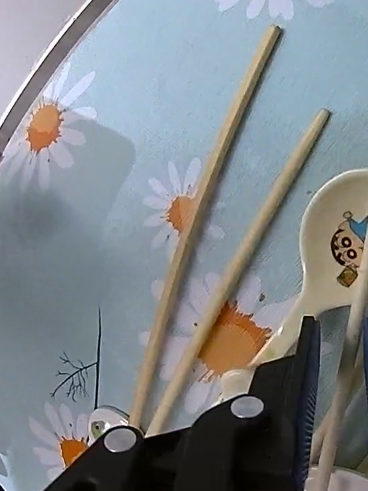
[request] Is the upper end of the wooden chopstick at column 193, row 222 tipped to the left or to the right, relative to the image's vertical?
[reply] right
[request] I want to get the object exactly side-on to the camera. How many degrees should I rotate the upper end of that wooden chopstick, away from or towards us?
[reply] turn it away from us by 4 degrees
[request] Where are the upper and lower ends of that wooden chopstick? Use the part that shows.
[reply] column 277, row 25 and column 134, row 426
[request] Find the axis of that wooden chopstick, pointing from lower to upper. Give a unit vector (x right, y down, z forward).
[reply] x=0.33, y=-0.94, z=-0.12
